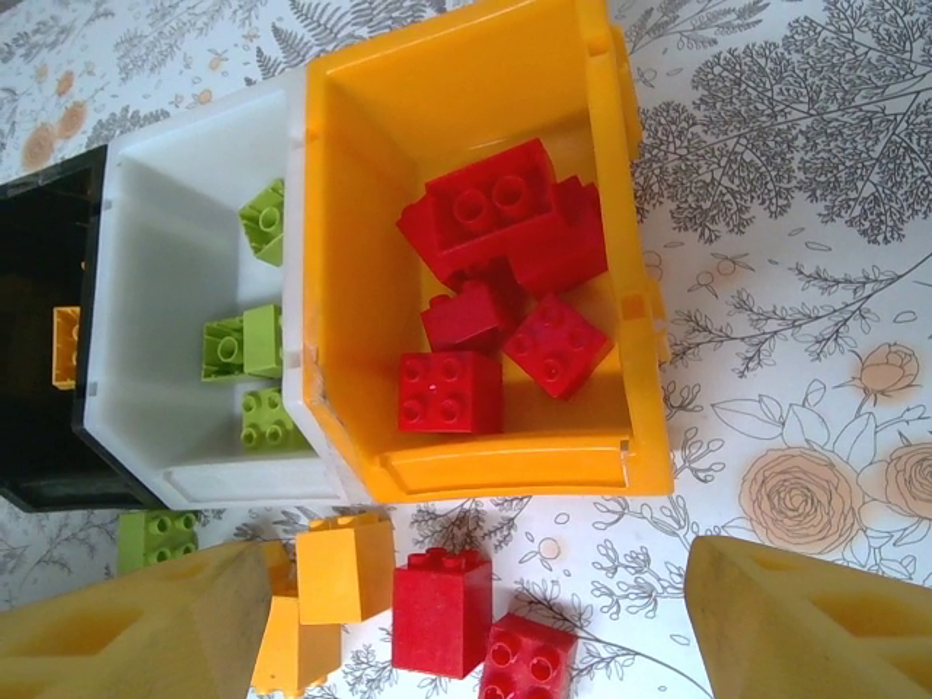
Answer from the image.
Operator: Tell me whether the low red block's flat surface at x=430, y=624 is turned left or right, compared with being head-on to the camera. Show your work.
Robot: Normal (right, down, forward): x=-0.38, y=-0.16, z=-0.91
Result: Left
